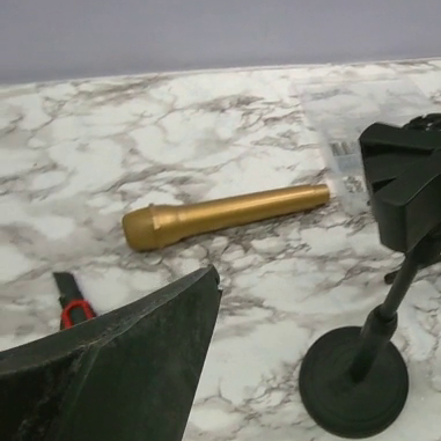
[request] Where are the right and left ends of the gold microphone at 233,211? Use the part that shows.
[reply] 329,192 and 124,233
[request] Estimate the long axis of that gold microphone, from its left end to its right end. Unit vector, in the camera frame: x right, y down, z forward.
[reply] x=0.96, y=-0.21, z=0.17
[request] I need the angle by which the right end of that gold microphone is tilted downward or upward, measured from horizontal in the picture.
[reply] 11 degrees upward.
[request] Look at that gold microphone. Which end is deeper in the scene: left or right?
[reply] The right end.
